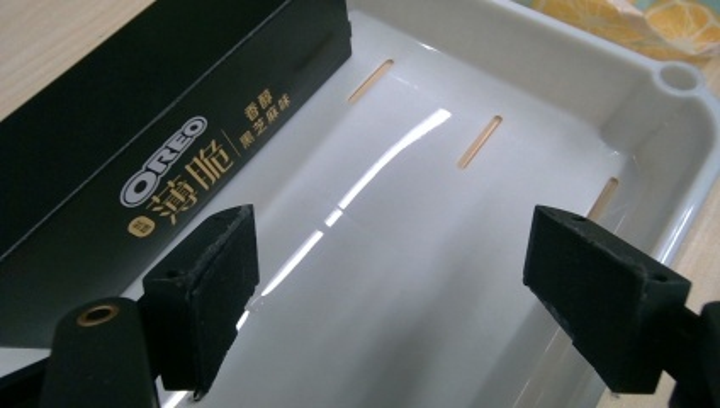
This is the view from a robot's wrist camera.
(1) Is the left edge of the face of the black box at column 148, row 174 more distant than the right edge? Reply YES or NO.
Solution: NO
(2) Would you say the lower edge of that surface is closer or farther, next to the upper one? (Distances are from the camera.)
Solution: Farther.
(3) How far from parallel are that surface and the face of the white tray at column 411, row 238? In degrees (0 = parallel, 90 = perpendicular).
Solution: 87°.
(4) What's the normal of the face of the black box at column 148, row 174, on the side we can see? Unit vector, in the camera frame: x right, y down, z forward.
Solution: (0.77, 0.52, -0.37)
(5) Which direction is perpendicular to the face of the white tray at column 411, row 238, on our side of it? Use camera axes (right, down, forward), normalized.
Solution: (-0.10, -0.39, -0.92)
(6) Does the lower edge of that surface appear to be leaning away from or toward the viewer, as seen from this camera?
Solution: Toward.
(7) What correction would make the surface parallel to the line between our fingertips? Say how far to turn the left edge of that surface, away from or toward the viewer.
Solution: Turn it 6° toward the viewer.
